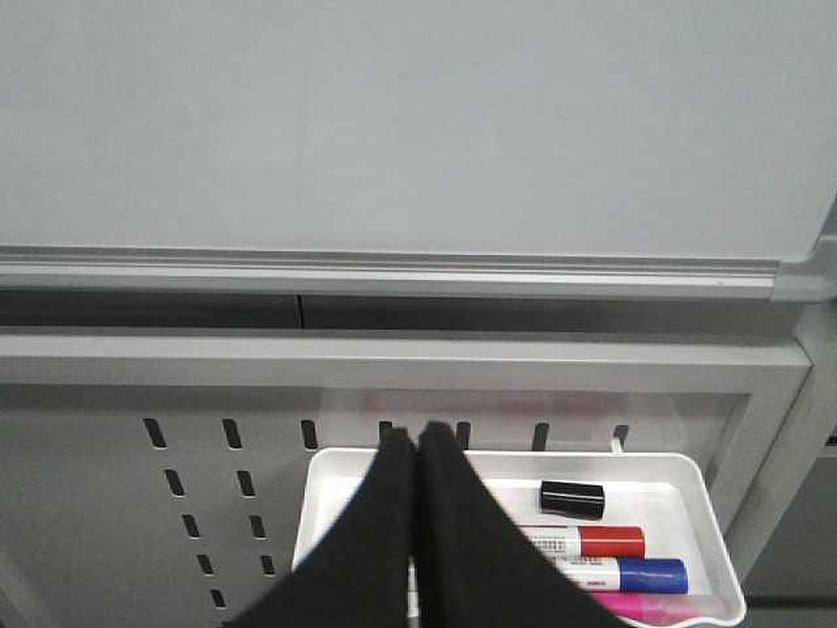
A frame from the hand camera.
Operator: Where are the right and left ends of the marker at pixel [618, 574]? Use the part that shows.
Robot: [687, 577] and [552, 570]
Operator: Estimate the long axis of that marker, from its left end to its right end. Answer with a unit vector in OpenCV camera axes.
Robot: x=0.99, y=0.01, z=-0.10
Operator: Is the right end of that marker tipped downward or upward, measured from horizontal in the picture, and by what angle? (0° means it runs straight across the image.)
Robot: 3° downward
